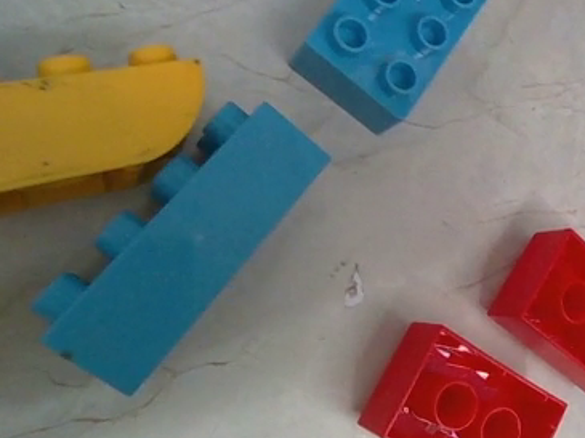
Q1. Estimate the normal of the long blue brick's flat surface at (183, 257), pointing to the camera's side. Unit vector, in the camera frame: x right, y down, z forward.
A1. x=0.22, y=-0.09, z=-0.97

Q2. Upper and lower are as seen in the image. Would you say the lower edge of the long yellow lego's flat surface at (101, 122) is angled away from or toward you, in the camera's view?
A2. toward

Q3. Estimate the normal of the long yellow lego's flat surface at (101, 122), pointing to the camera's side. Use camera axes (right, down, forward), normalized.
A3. x=0.23, y=-0.09, z=-0.97

